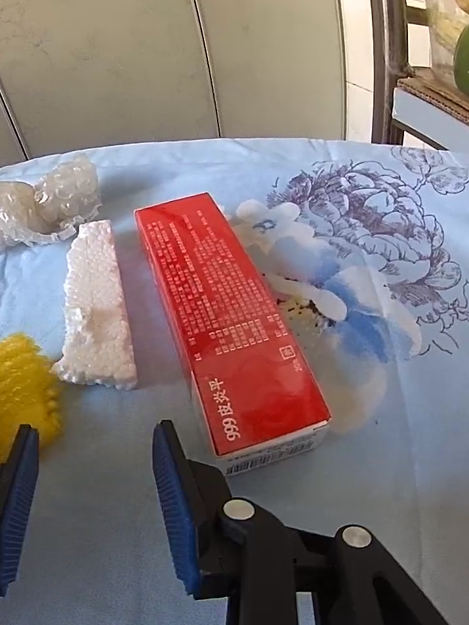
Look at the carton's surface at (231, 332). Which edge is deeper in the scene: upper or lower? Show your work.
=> Normal (right, down, forward): [-0.01, -0.64, -0.77]
Result: upper
